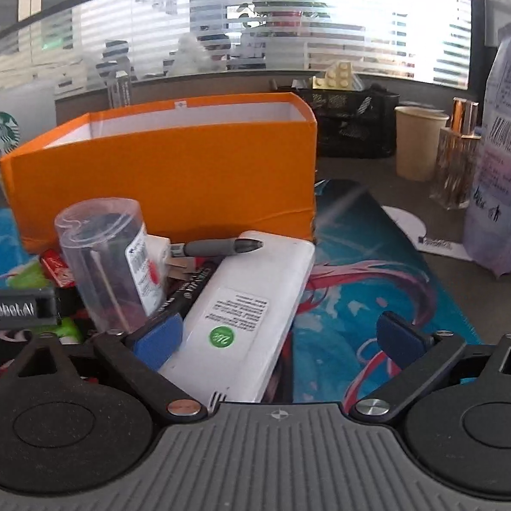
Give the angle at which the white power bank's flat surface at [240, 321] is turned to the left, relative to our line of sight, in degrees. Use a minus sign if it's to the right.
4
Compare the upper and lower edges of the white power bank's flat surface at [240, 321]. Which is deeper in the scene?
upper
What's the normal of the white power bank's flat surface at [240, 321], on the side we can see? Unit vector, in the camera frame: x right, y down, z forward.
(-0.02, -0.73, -0.68)
